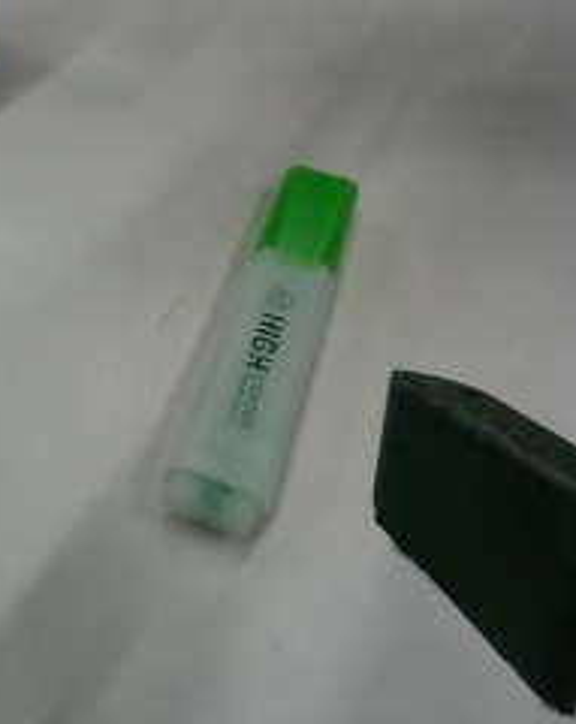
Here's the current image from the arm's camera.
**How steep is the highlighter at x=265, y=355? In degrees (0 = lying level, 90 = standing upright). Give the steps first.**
Ends: upper x=325, y=174; lower x=207, y=528
Axis, lower to upper (right, down, forward): (0.23, -0.77, 0.59)
Up: (0.26, -0.55, -0.80)
Result: 1°.

